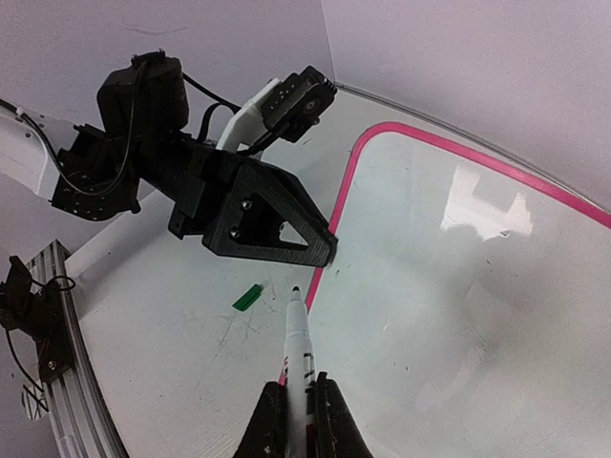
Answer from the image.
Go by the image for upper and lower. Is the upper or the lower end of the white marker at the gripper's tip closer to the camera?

the lower end

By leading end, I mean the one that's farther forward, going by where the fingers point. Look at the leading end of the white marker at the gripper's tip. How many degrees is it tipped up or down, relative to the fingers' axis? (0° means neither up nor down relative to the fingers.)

4° down

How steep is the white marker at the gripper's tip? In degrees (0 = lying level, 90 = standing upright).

26°

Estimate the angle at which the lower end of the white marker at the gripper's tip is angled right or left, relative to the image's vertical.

2° right

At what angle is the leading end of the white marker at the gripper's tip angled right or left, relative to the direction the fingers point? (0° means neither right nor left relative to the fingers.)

2° left

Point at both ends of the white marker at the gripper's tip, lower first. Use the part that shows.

<303, 457> and <296, 287>

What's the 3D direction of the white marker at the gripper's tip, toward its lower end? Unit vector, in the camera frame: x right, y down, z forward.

[0.05, 0.38, -0.92]

